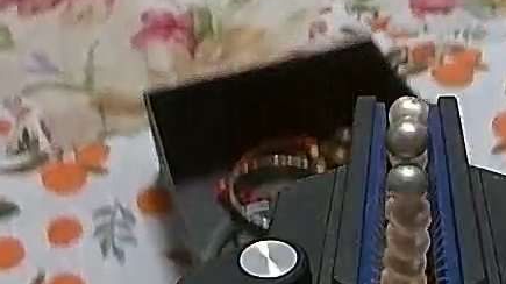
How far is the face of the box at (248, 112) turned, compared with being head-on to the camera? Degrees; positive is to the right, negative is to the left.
19
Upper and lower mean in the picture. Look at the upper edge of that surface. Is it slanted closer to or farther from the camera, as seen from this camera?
Closer
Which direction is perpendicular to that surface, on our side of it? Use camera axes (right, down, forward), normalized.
(0.29, 0.54, -0.79)
